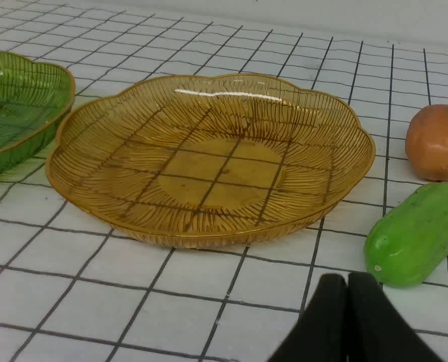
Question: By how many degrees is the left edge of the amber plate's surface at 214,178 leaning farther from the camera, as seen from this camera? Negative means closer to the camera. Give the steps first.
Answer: Normal (right, down, forward): (-0.05, -0.81, -0.59)
Result: 6

